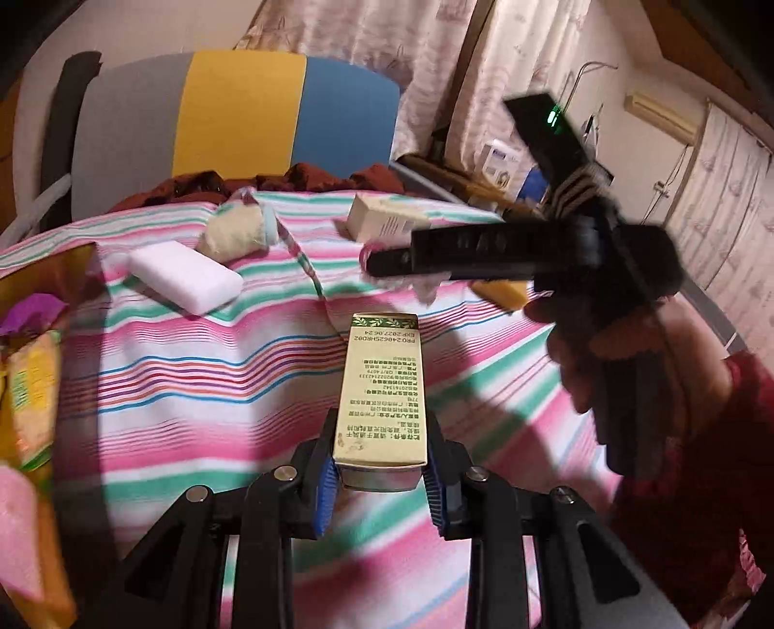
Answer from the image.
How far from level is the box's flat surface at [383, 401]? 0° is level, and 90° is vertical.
17°.
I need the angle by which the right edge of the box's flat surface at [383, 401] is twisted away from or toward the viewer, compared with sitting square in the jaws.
1° toward the viewer.
